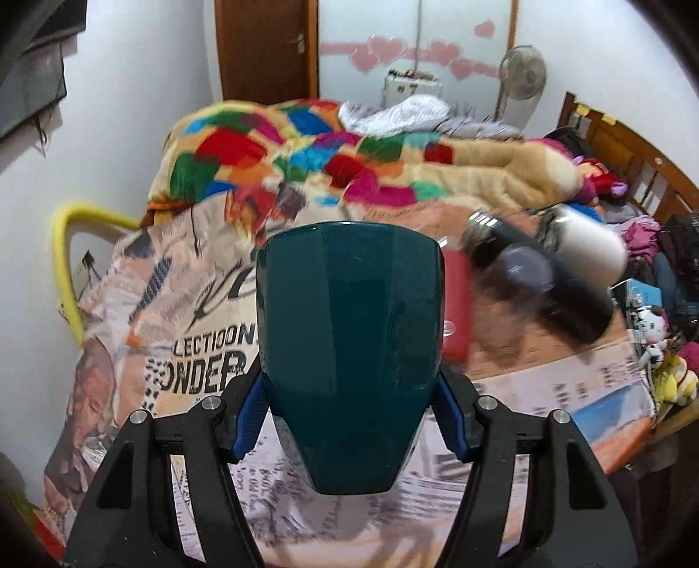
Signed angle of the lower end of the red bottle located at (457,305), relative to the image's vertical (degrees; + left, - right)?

0

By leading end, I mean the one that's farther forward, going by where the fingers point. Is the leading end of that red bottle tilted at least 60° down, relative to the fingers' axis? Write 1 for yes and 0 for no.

0

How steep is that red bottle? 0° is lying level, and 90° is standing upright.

2°

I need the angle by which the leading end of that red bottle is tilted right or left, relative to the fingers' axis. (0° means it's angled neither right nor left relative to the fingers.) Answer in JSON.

{"direction": "right", "degrees": 17}

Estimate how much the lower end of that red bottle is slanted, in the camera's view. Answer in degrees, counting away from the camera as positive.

-36

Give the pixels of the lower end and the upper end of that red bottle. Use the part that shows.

(455,364) and (456,246)

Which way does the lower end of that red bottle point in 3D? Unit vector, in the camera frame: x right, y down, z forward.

x=-0.23, y=0.78, z=-0.58

